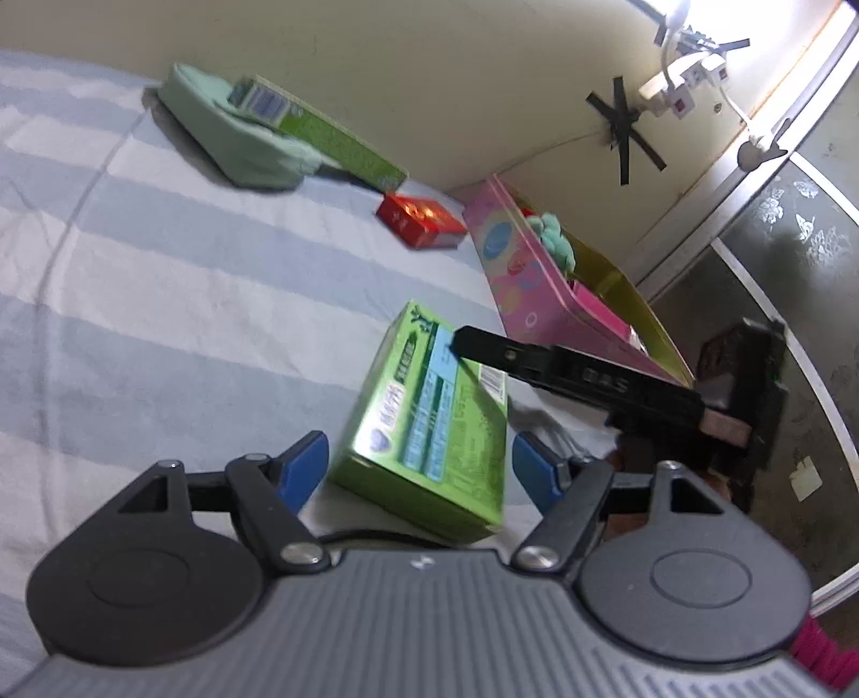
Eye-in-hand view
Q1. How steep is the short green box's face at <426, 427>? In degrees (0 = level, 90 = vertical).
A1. 3 deg.

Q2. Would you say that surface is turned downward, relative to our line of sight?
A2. No.

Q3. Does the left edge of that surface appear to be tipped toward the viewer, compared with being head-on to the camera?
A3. Yes.

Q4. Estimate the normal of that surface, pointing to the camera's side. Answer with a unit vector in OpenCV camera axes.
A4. x=0.54, y=-0.64, z=-0.55

